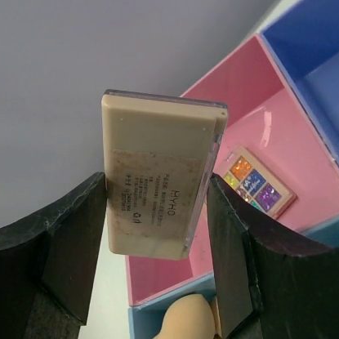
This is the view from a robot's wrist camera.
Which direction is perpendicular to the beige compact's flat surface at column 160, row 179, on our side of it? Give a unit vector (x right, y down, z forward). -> x=-0.02, y=0.68, z=-0.73
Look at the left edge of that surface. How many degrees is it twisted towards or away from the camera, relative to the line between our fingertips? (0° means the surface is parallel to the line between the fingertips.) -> 1 degree away
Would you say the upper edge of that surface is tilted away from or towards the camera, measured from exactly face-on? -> towards
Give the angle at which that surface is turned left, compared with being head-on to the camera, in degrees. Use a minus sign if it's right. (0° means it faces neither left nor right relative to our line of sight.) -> 4
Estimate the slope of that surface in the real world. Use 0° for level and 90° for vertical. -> 74 degrees
